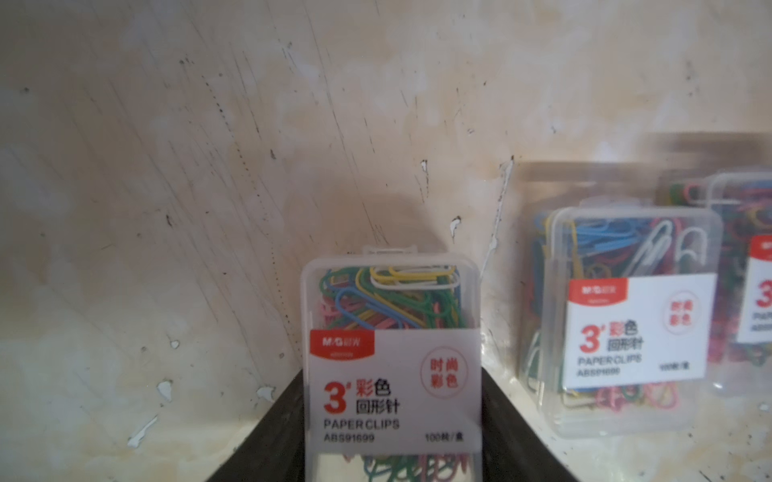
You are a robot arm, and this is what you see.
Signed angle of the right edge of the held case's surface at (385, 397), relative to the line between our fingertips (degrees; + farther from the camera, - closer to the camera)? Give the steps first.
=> Normal (right, down, forward): x=-0.01, y=0.03, z=-1.00
Line between the fingertips: x=1.00, y=0.00, z=-0.01
Result: 0
